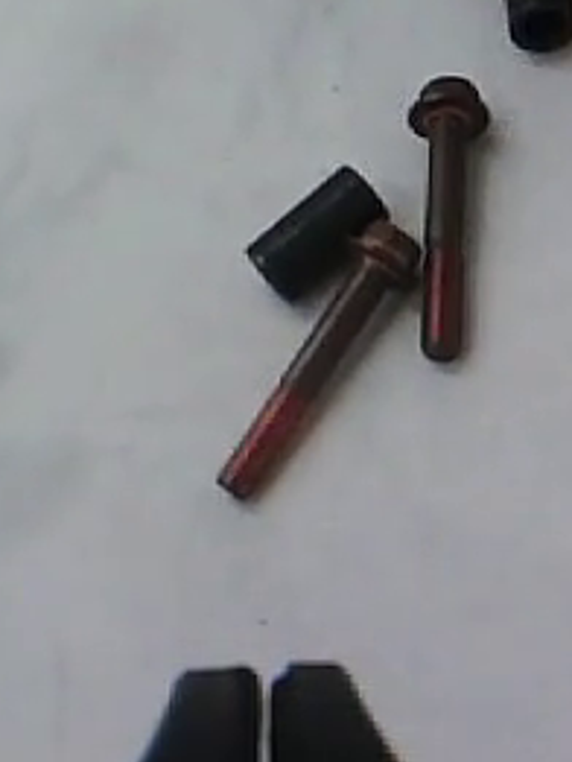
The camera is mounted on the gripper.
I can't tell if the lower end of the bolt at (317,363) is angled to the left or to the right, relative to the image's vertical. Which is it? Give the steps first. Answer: Ends: lower (233,497); upper (401,230)
Result: left
